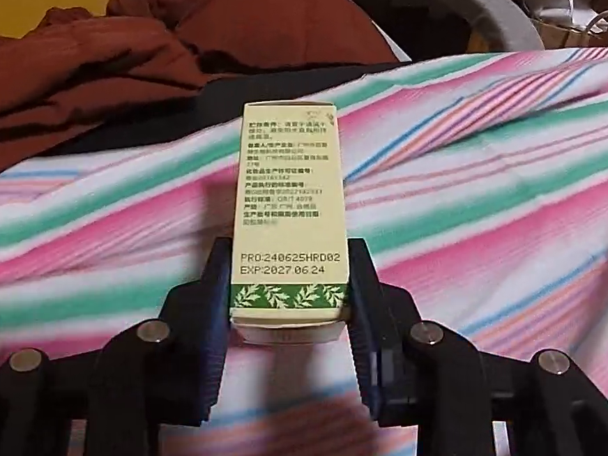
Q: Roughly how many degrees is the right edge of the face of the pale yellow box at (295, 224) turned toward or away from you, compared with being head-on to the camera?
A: away from me by 4°
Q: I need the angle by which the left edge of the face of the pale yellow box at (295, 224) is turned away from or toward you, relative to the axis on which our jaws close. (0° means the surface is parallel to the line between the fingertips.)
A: toward me by 3°
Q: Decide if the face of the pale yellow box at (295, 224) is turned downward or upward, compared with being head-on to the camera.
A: upward
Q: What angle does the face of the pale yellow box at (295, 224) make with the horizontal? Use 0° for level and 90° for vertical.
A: 10°
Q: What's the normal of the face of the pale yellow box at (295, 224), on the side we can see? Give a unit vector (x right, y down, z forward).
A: [0.08, -0.42, -0.91]
